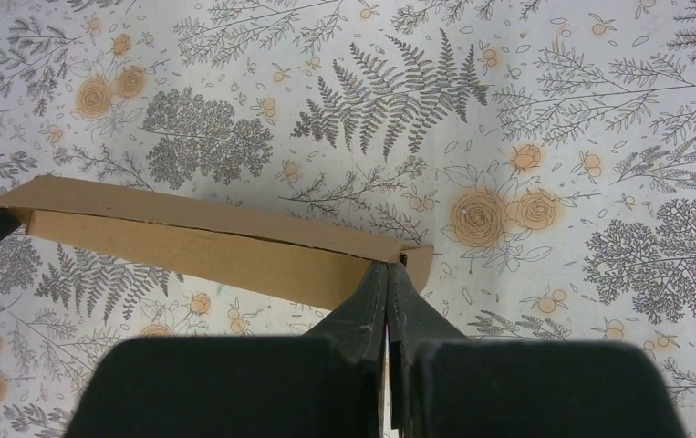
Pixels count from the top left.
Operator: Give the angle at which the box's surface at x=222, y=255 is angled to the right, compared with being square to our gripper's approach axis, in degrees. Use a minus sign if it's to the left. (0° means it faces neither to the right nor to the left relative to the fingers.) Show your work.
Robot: Normal (right, down, forward): [-0.32, 0.31, -0.89]
Fingers: [0.07, -0.76, 0.65]
Result: -15
